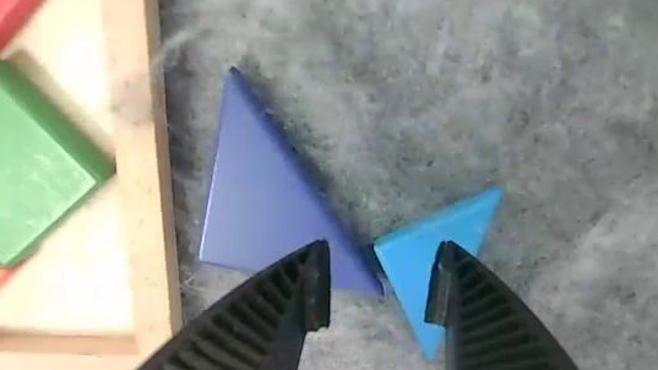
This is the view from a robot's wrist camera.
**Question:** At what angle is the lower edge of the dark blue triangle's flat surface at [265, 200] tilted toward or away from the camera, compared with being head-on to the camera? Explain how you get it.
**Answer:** Normal (right, down, forward): [-0.05, 0.33, -0.94]
Result: away from the camera by 21 degrees

